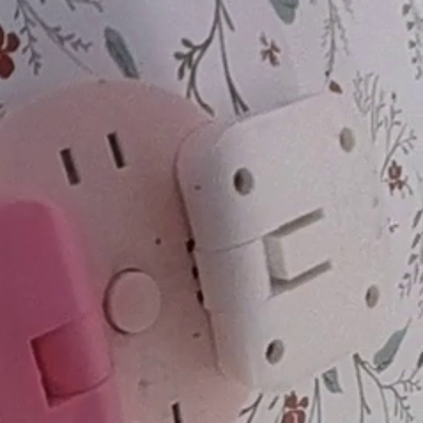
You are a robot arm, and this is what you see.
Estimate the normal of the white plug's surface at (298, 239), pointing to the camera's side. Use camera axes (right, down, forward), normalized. [0.55, 0.05, -0.83]
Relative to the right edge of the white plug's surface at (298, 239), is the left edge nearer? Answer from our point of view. Yes
